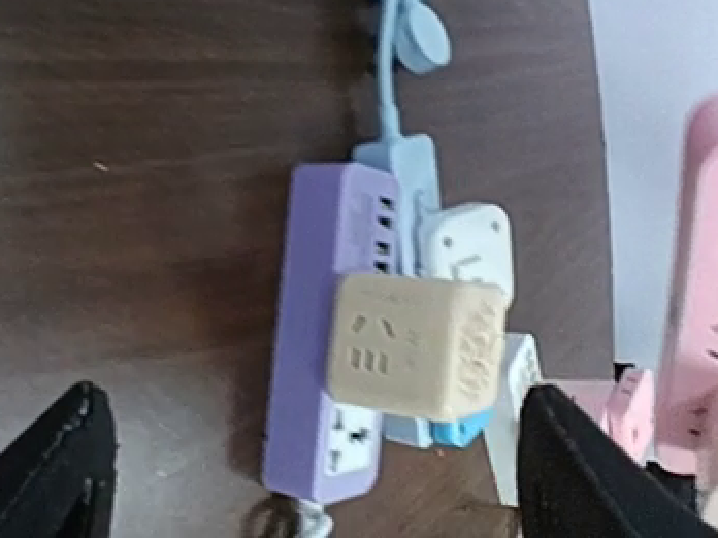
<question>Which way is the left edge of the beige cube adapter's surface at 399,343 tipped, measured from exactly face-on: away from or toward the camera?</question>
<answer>Away.</answer>
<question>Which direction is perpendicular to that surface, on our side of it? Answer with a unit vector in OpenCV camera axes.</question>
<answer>(-0.52, -0.06, -0.85)</answer>
